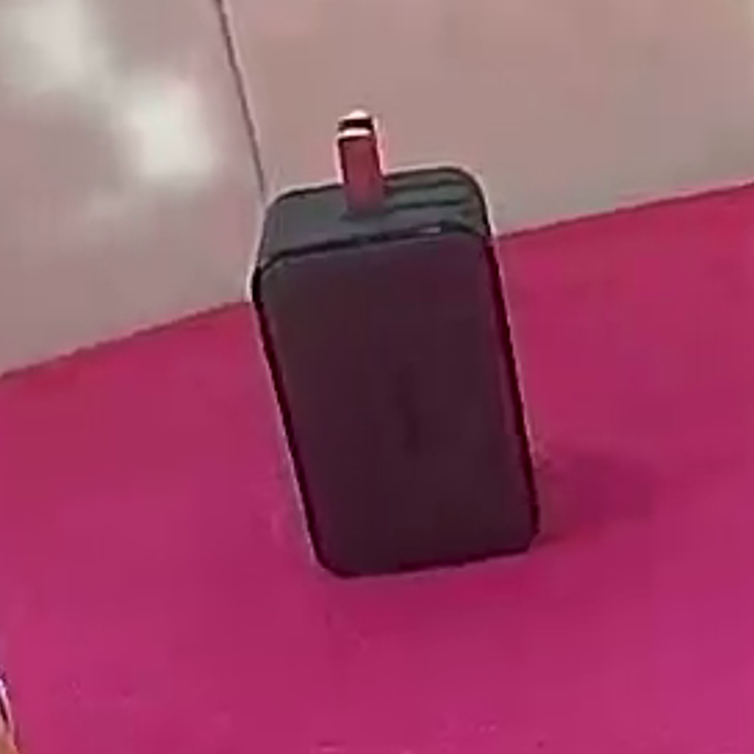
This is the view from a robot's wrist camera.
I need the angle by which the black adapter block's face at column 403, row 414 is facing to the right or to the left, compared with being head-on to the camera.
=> 1 degree right.
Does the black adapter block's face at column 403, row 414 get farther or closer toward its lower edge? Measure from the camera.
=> Farther.
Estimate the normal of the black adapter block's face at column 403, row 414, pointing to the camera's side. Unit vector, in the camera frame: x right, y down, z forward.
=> (0.00, 0.36, -0.93)
